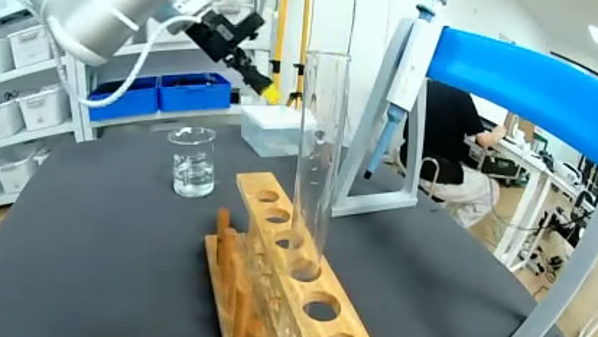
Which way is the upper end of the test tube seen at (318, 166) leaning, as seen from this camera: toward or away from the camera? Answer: toward
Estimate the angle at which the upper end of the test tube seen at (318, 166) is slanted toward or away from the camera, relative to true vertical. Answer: toward by 1°
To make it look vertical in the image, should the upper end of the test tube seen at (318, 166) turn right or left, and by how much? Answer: turn it left by 5°
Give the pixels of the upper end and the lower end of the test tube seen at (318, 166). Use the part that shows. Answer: (325, 52) and (304, 281)
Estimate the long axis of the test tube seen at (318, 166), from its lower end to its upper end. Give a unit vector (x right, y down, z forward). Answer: (0.06, -0.91, -0.40)
